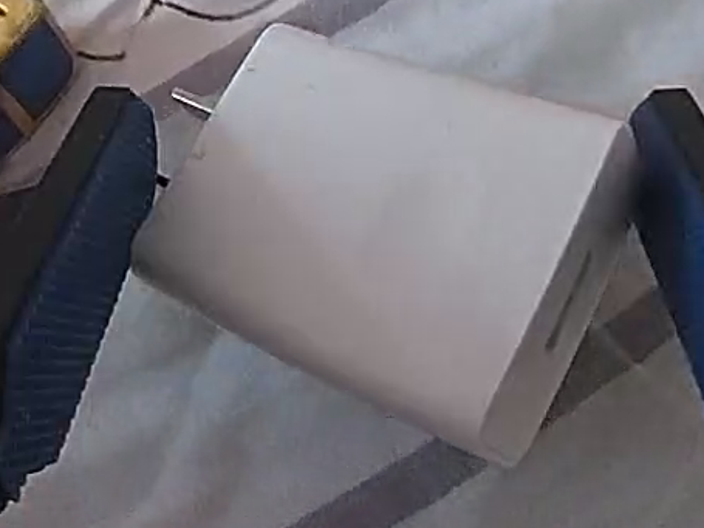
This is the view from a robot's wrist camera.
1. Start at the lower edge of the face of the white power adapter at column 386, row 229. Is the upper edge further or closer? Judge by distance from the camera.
Further.
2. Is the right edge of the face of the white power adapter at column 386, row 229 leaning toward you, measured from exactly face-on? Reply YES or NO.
YES
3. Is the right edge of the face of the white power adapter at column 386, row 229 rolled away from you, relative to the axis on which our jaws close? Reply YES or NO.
NO
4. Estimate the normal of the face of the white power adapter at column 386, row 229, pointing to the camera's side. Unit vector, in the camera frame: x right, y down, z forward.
[-0.31, -0.29, -0.91]
